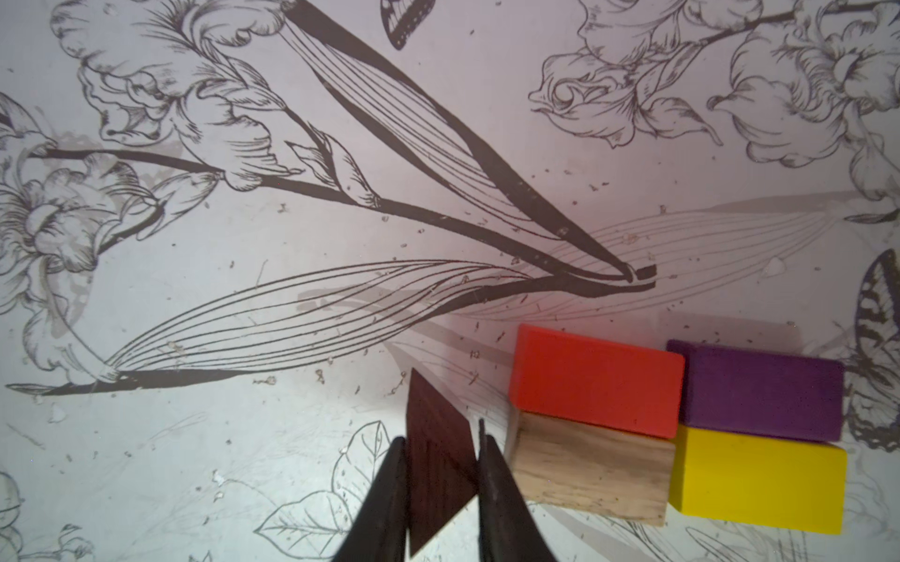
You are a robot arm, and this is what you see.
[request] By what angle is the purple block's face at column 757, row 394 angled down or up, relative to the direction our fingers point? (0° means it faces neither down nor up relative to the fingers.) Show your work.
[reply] Normal (right, down, forward): [0.04, -0.02, -1.00]
Fingers: [-0.01, -0.46, 0.89]
Result: 29 degrees up
